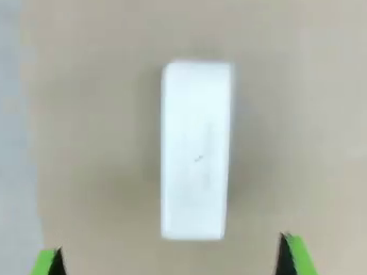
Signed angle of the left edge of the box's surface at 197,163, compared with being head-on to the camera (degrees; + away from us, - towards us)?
5
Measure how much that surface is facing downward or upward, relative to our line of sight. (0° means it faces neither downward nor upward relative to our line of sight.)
downward by 13 degrees
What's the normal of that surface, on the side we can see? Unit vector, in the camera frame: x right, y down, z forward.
x=-0.12, y=0.16, z=-0.98
